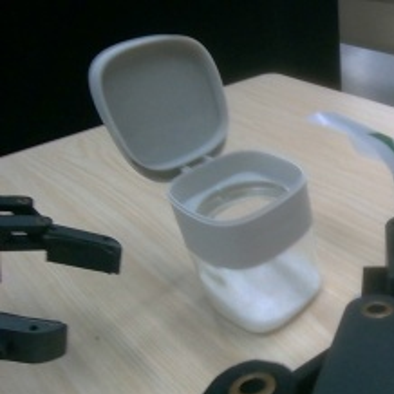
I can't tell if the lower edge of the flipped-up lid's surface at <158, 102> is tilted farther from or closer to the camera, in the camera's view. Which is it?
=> farther from the camera
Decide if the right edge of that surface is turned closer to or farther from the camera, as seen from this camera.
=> farther from the camera
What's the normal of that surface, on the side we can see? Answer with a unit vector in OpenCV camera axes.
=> x=0.59, y=0.32, z=-0.74
